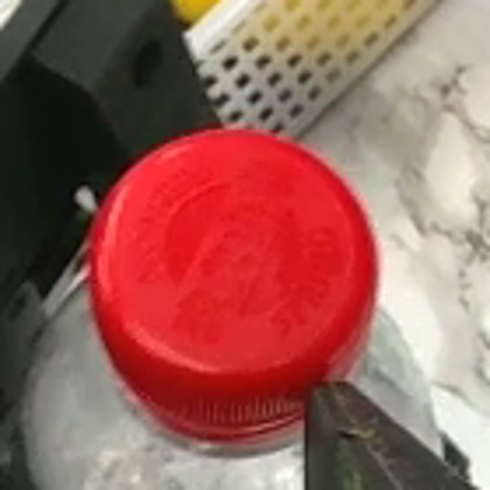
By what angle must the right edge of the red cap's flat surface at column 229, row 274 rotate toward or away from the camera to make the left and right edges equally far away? turn it 1° away from the camera
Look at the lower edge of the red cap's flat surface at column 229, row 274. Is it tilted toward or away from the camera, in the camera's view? toward the camera
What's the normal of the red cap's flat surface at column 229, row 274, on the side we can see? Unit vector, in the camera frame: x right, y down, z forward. (-0.01, -0.39, -0.92)
